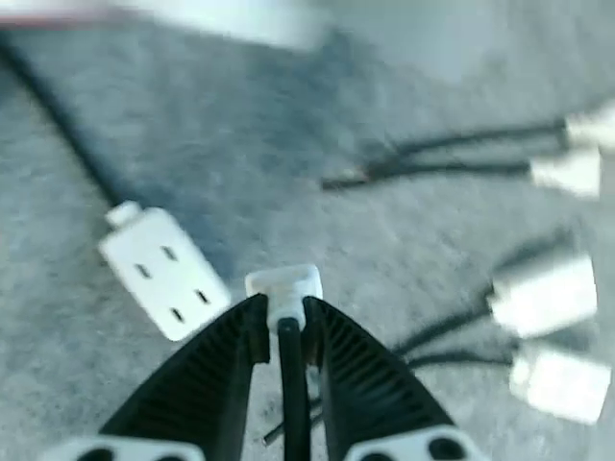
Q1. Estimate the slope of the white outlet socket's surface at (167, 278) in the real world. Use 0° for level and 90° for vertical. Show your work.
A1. Normal (right, down, forward): x=0.23, y=0.00, z=-0.97
Up: x=0.23, y=0.03, z=-0.97
Result: 2 degrees

